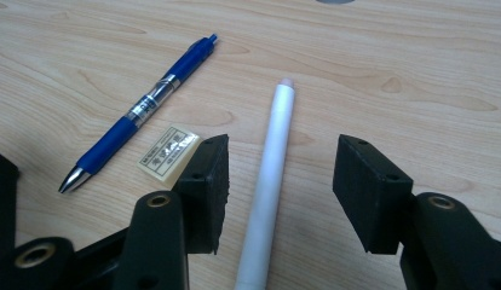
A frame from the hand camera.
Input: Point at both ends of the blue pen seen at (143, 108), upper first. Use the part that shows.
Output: (216, 35) and (61, 193)
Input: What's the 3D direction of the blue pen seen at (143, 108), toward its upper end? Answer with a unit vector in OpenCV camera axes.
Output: [0.51, -0.75, 0.41]
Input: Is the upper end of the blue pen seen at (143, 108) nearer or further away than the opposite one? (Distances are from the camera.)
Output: further away
